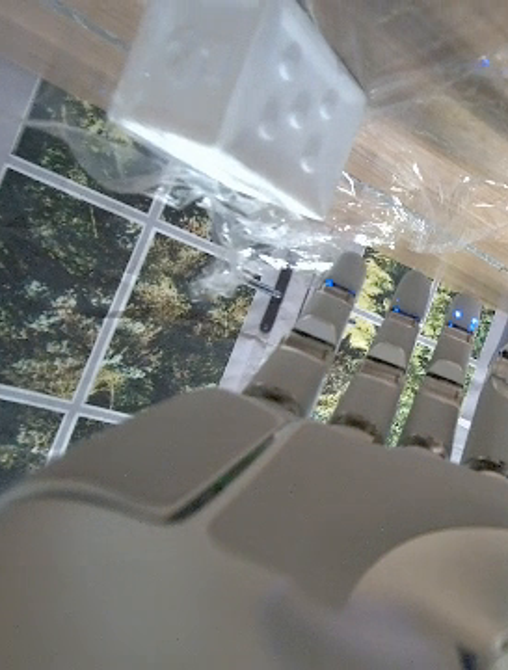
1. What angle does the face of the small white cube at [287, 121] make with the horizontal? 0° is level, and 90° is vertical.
89°
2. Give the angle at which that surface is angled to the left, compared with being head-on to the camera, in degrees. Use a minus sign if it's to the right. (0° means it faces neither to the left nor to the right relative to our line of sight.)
-42
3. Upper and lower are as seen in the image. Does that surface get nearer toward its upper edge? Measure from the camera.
yep
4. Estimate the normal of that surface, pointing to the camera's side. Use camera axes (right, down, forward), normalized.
(0.62, 0.34, -0.71)
